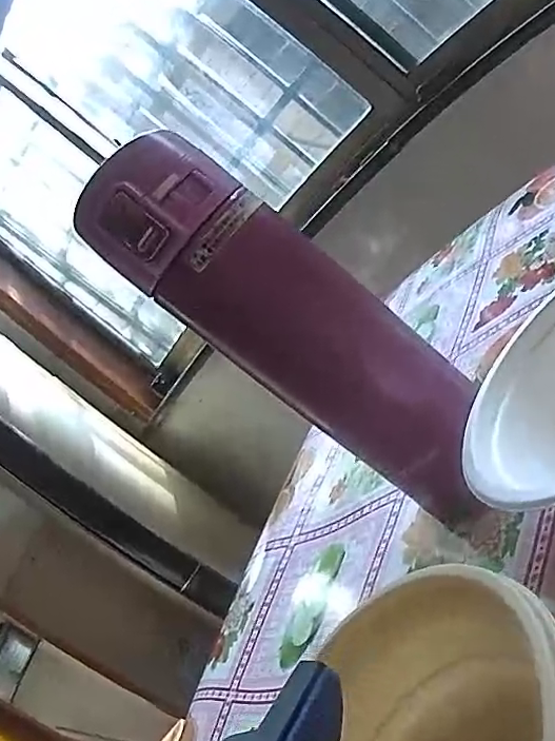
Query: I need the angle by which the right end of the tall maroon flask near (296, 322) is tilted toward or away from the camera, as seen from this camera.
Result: away from the camera by 8°
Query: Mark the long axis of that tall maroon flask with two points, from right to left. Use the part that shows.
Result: (490, 491) and (108, 157)
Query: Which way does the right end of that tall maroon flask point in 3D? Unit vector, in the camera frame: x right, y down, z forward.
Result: [0.76, 0.63, 0.14]
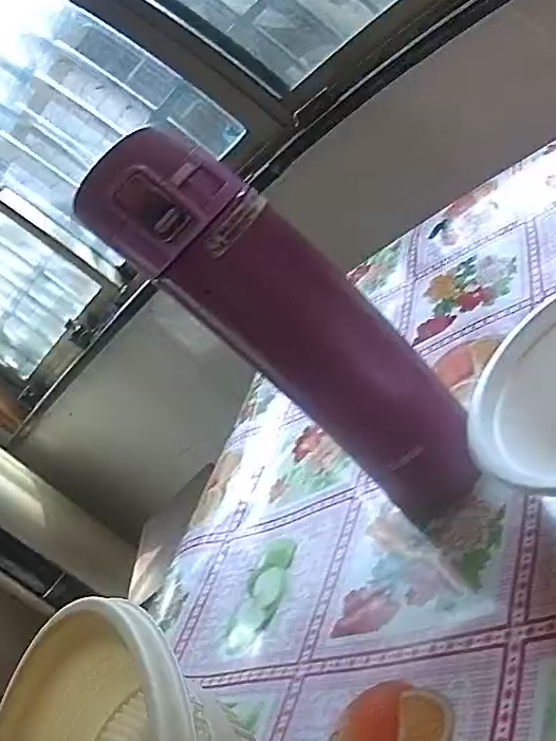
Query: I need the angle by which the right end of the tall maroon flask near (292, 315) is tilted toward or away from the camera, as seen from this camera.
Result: away from the camera by 17°
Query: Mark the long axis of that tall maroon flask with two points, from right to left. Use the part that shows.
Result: (458, 500) and (107, 151)
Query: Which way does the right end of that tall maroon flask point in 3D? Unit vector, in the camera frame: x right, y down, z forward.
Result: [0.68, 0.67, 0.30]
